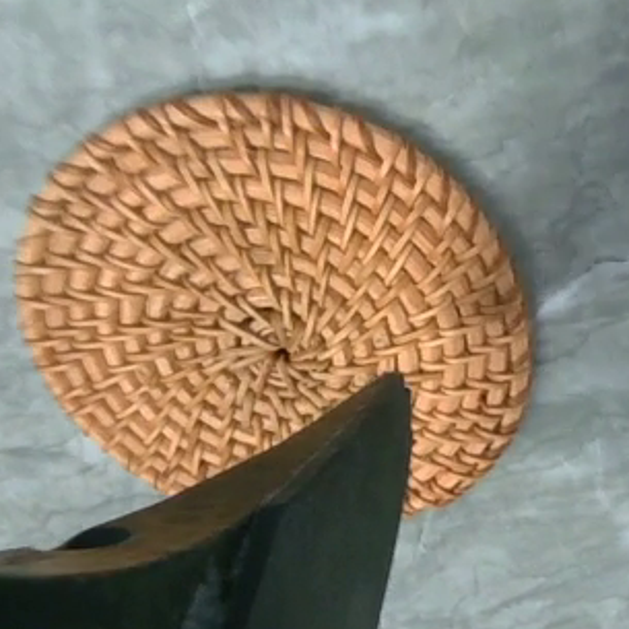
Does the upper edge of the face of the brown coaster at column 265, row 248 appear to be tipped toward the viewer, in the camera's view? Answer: Yep
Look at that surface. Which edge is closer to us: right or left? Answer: Right
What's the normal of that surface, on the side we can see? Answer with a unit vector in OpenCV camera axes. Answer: (-0.28, 0.50, -0.82)
